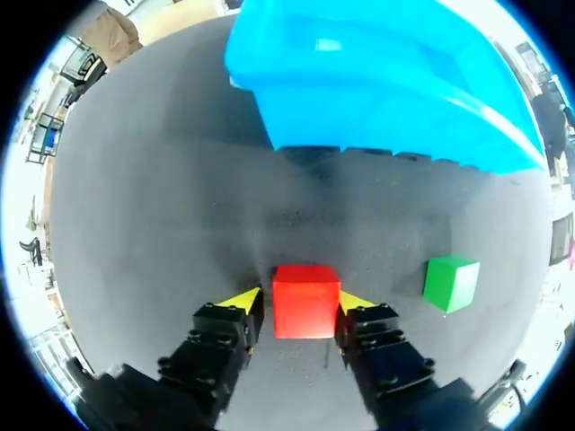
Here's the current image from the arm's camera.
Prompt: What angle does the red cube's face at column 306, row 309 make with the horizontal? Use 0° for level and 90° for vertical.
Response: 3 deg.

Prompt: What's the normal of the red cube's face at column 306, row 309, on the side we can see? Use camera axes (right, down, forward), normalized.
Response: (-0.02, 0.03, -1.00)

